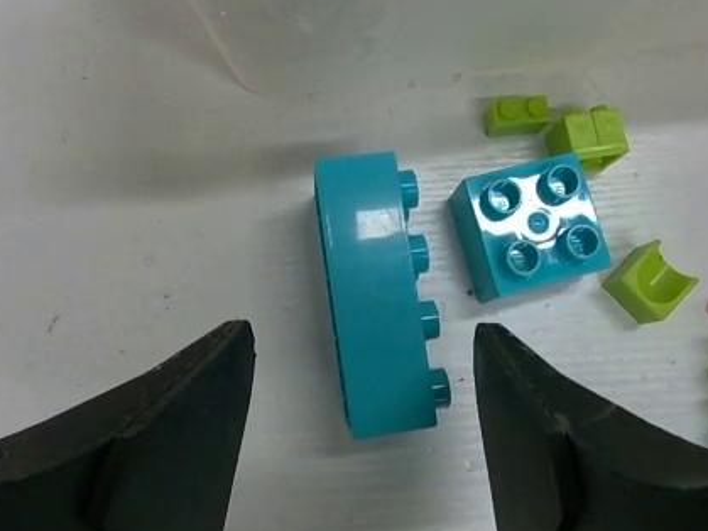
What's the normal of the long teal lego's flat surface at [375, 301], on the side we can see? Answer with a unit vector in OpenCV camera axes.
[0.03, -0.15, -0.99]

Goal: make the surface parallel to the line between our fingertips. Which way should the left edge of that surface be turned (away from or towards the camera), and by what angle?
turn it 6° away from the camera

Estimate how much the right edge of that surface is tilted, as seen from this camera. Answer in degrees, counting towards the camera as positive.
-4

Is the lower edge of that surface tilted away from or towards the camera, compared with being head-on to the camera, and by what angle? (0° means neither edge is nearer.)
6° towards

